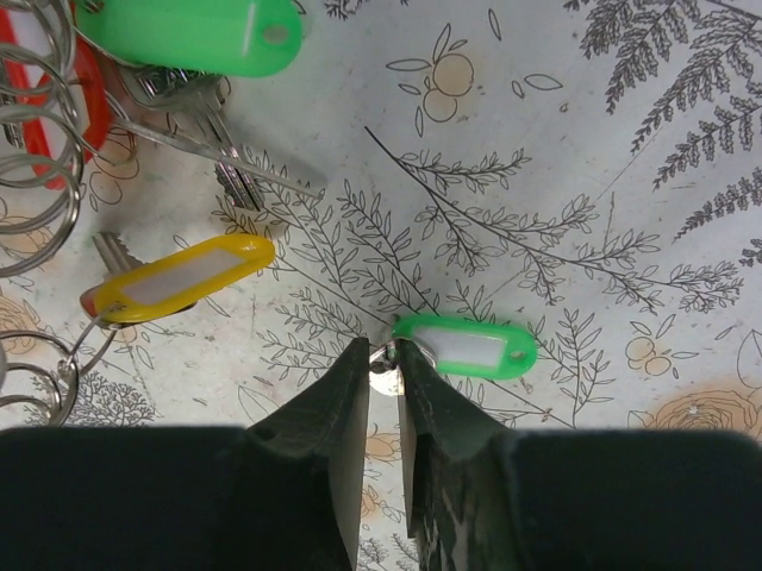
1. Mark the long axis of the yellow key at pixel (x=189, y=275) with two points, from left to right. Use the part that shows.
(x=96, y=312) and (x=272, y=242)
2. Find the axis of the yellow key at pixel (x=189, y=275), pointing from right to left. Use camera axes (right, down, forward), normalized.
[-0.64, 0.38, -0.67]
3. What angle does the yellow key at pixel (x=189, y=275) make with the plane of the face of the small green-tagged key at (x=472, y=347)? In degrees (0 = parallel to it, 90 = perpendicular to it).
52 deg.
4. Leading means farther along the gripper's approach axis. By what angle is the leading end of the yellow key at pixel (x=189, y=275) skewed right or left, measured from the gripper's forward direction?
41 deg right.
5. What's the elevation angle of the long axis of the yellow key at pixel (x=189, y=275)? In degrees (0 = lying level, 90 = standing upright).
54 deg.
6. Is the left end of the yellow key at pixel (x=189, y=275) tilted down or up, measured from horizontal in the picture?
Down.
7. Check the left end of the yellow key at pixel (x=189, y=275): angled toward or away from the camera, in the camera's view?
Toward the camera.
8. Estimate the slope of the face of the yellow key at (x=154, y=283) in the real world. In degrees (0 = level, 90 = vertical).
86 deg.
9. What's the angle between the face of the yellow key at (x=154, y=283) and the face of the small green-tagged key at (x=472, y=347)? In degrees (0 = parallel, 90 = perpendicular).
82 deg.
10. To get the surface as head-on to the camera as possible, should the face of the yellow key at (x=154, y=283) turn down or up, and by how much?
Turn it 55 deg down.
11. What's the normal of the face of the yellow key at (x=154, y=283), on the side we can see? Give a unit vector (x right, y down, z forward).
[0.16, -0.81, -0.56]
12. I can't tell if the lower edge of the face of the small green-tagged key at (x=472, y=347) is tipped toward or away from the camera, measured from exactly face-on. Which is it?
Away from the camera.
